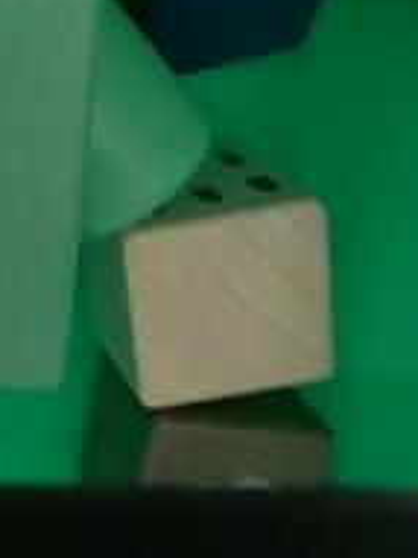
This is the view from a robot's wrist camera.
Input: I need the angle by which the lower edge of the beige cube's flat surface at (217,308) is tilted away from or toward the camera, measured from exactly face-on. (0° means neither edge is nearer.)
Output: Away from the camera by 26°
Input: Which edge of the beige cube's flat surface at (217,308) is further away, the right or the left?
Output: The right edge
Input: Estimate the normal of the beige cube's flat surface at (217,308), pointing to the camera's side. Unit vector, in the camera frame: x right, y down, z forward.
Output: (0.40, 0.38, -0.84)
